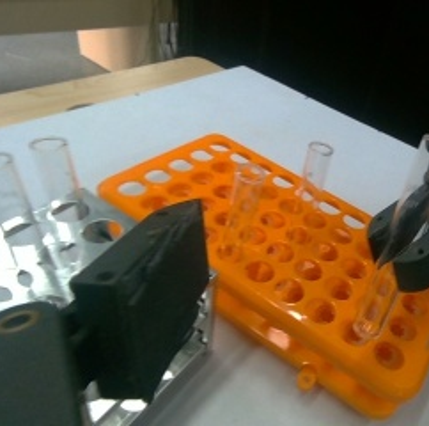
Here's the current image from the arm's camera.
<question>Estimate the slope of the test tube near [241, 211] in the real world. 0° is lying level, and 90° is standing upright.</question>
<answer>79 degrees.</answer>
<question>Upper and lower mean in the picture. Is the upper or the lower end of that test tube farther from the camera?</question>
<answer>The lower end.</answer>
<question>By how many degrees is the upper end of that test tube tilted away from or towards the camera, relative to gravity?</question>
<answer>9 degrees towards the camera.</answer>
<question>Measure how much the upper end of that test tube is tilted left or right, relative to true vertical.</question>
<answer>6 degrees right.</answer>
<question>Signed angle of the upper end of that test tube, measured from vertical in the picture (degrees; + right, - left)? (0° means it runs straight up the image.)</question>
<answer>16</answer>
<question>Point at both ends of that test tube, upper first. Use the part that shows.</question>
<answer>[254, 164] and [227, 259]</answer>
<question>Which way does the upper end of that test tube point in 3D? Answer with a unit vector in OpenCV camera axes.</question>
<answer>[0.13, -0.63, -0.77]</answer>
